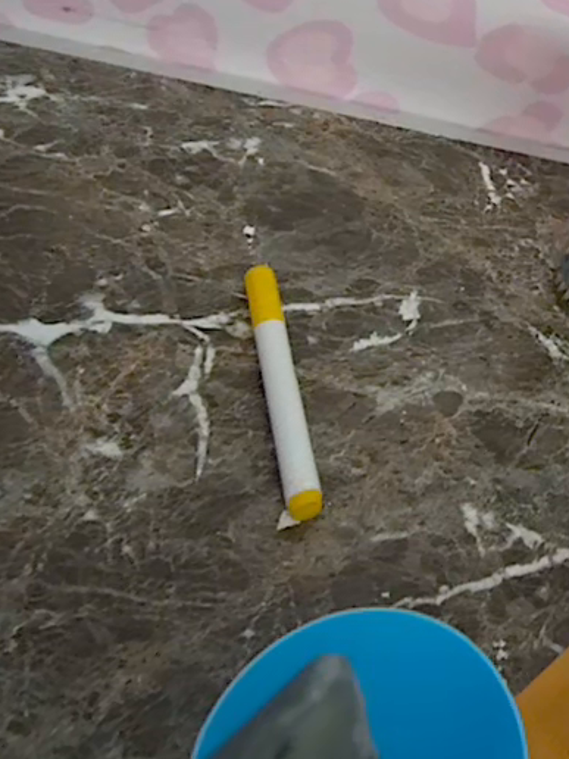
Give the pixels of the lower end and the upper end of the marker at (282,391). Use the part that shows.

(307,520) and (257,265)

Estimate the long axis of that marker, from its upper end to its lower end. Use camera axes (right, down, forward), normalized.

[0.19, 0.79, -0.58]

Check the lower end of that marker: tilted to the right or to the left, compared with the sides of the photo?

To the right.

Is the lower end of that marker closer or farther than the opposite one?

Closer.

